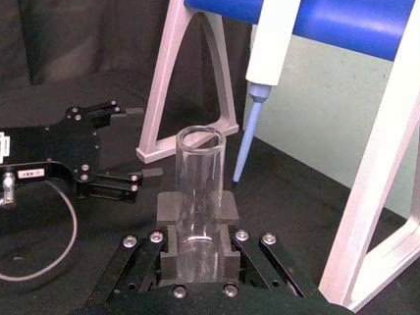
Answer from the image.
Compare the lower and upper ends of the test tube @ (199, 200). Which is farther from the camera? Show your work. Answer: Ends: upper (199, 126); lower (199, 282)
Axis, lower to upper (right, down, forward): x=0.02, y=-0.90, z=-0.44
Result: lower
